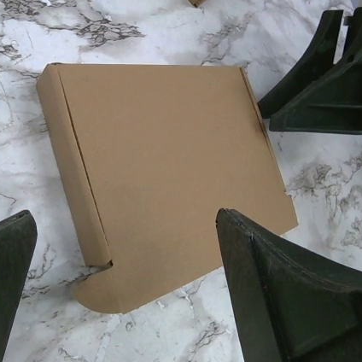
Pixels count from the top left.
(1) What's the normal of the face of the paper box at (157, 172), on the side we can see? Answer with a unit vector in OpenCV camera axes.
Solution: [0.62, -0.24, -0.75]
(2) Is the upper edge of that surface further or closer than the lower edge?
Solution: further
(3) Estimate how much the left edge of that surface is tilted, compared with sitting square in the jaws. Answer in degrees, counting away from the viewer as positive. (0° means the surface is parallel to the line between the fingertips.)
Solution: -32
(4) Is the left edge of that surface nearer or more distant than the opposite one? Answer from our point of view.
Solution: nearer
